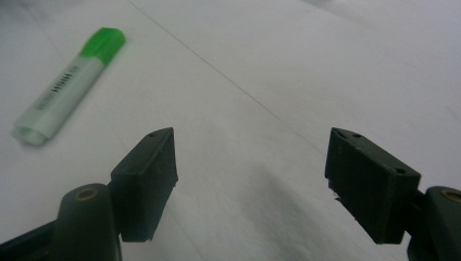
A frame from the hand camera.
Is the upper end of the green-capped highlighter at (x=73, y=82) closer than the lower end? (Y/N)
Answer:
N
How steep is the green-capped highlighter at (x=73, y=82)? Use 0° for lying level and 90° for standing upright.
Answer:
1°.
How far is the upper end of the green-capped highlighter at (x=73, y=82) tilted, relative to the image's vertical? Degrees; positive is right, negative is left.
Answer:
38
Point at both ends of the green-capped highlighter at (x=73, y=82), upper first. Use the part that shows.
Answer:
(x=116, y=27) and (x=26, y=143)
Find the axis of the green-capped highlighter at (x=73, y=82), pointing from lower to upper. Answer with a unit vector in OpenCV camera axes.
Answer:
(0.22, -0.83, 0.52)
